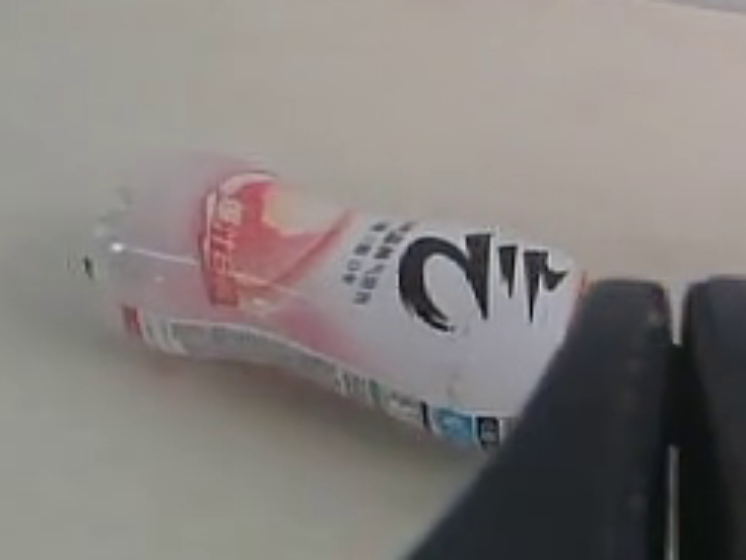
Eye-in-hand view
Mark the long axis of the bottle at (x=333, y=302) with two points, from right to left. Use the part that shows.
(x=559, y=374) and (x=96, y=228)
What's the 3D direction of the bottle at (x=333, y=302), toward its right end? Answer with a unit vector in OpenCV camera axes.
[0.82, 0.27, -0.50]
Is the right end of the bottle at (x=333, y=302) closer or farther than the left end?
Closer.
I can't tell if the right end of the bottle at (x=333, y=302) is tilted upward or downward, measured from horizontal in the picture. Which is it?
Down.
